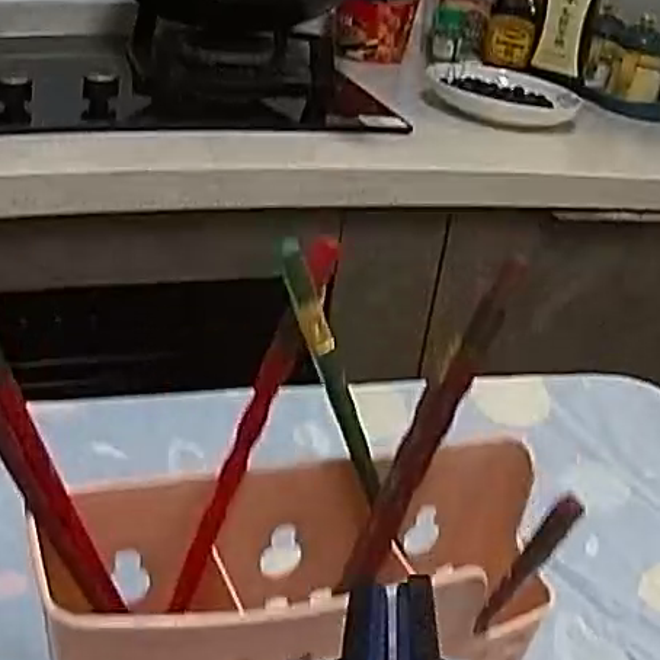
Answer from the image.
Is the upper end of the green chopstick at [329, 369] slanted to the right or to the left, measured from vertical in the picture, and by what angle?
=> to the left by 19°
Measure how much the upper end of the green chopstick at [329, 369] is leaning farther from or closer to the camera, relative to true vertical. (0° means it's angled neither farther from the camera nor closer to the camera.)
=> closer to the camera by 11°
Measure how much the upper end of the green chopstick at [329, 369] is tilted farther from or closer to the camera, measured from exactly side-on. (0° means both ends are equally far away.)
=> closer to the camera by 40°
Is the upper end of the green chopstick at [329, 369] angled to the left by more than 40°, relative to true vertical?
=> nope
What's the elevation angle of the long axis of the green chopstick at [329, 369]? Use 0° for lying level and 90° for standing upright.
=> 65°
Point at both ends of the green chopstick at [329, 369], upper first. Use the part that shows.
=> [284, 238] and [376, 499]
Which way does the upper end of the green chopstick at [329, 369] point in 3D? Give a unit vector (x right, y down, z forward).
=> (-0.26, -0.76, -0.59)
